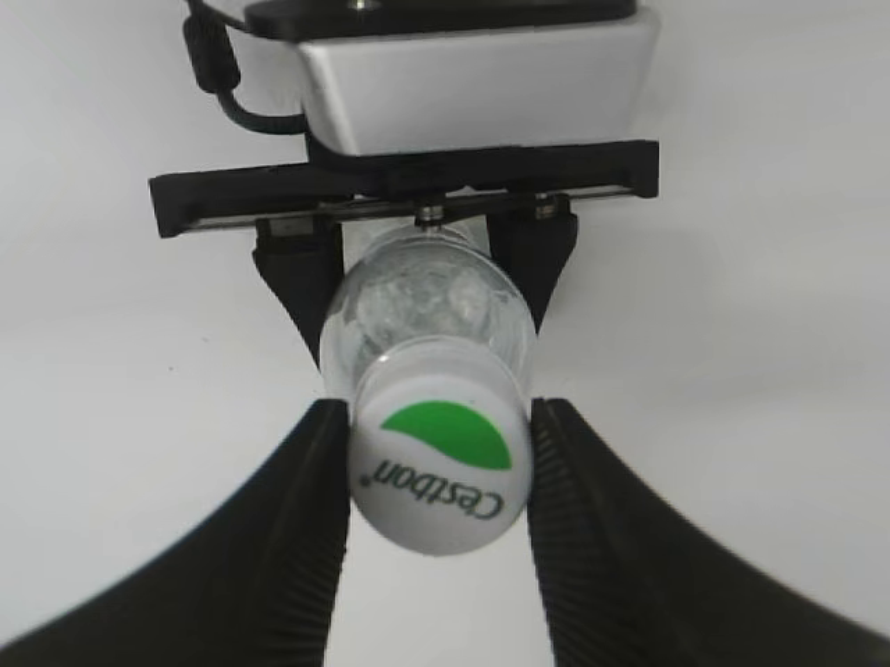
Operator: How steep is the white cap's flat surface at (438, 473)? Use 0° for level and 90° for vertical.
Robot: 6 degrees
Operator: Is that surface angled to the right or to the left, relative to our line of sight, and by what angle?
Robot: 1 degree to the left
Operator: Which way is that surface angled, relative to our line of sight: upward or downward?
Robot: downward
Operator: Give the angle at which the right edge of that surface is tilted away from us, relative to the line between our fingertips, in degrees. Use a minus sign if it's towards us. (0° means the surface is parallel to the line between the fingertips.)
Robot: -1
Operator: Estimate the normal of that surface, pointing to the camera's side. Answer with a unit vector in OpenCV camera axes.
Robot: x=0.00, y=0.23, z=-0.97
